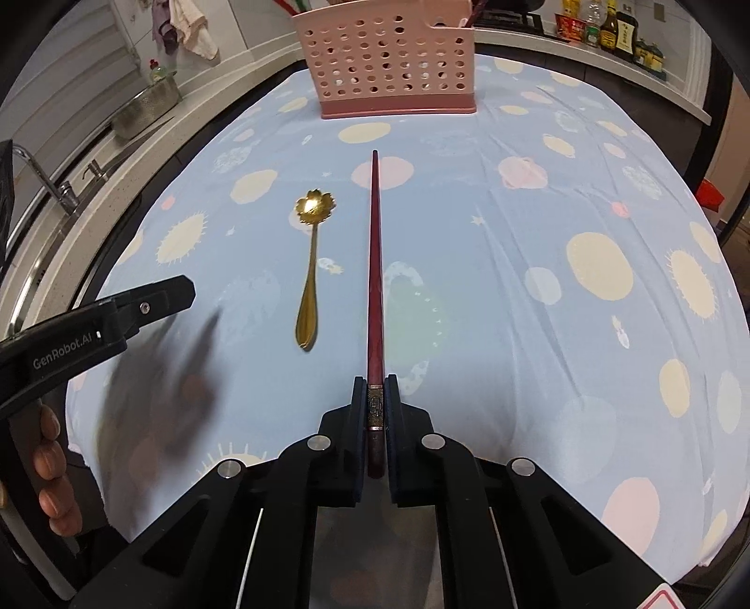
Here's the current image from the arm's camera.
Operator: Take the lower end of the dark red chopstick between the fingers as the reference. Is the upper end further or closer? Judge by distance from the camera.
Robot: further
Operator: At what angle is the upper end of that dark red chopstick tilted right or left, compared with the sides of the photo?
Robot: 0°
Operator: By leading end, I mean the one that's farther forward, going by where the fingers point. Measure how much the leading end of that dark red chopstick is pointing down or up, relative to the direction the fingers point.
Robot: 43° up
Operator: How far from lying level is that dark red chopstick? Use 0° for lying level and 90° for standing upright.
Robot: 4°
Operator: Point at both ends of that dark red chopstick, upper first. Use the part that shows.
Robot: (375, 150) and (376, 478)
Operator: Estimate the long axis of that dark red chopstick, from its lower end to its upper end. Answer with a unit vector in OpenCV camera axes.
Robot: [0.00, -0.83, 0.56]
